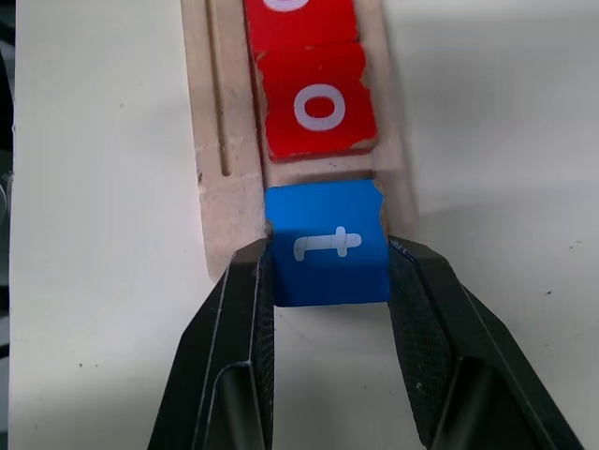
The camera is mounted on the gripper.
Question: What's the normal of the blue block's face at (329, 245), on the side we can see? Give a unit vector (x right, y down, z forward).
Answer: [-0.05, -0.09, -0.99]

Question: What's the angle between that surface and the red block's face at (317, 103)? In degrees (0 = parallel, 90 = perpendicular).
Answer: 4 degrees.

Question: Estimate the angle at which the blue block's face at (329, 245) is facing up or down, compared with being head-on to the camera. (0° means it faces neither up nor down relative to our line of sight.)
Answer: Up by 2 degrees.

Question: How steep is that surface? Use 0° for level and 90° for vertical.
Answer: 5 degrees.

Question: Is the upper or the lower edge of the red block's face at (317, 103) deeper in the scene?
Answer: Upper.

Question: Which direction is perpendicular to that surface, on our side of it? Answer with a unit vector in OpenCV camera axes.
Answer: [0.02, -0.08, -1.00]

